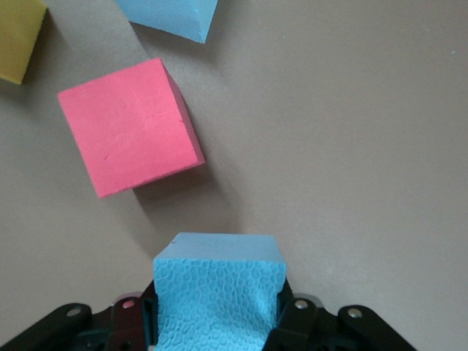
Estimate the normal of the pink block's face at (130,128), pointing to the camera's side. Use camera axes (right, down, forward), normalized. x=0.01, y=0.05, z=-1.00
